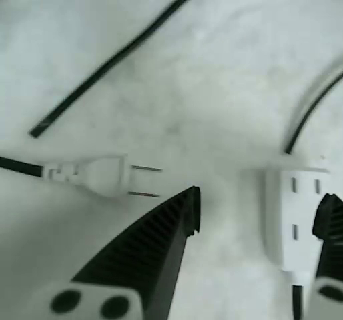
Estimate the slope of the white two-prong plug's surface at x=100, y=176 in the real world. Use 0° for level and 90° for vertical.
5 deg.

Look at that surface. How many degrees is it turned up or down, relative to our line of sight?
Up by 8 deg.

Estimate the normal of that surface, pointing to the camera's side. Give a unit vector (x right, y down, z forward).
[0.10, -0.19, -0.98]

